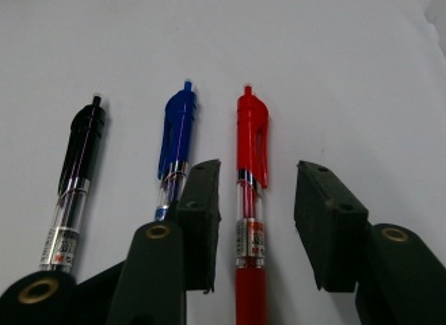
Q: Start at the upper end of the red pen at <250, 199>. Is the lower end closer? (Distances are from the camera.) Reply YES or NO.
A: YES
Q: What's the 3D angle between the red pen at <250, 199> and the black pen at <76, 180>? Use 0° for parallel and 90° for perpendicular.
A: 6 degrees
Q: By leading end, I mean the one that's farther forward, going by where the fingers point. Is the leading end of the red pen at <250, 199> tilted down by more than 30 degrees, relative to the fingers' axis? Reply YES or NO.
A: NO
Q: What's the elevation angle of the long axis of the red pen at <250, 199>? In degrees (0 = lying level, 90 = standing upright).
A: 2 degrees
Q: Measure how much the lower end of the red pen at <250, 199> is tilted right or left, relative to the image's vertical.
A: left by 1 degree
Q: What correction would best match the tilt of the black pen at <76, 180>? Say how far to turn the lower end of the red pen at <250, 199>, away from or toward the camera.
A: turn it away from the camera by 2 degrees
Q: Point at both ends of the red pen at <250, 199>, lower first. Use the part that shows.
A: <248, 324> and <252, 85>
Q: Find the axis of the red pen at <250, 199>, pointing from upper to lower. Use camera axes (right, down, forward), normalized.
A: x=-0.06, y=0.86, z=-0.51
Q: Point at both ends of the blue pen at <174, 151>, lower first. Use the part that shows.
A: <165, 221> and <183, 80>
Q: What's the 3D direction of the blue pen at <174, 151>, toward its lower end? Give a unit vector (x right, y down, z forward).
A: x=-0.03, y=0.88, z=-0.47
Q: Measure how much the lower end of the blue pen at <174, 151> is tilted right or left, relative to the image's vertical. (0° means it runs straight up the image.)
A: left by 7 degrees
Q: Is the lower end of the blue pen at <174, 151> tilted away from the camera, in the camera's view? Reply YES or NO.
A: NO
